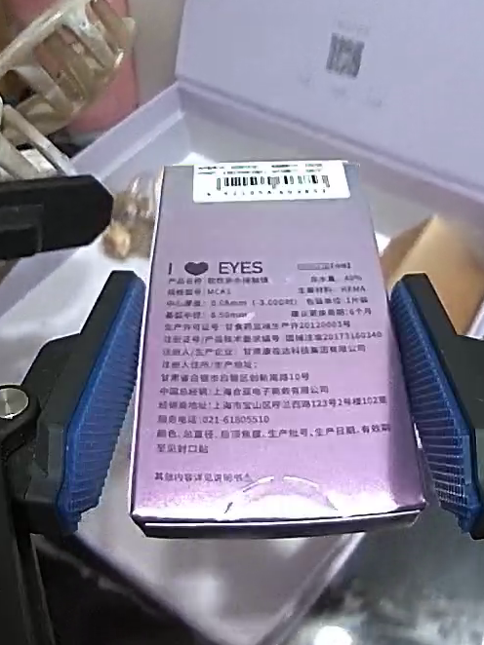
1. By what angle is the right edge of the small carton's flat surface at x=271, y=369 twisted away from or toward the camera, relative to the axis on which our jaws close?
toward the camera by 1 deg
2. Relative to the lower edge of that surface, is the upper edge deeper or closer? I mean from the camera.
deeper
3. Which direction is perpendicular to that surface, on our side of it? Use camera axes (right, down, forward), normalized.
(-0.05, -0.52, -0.85)
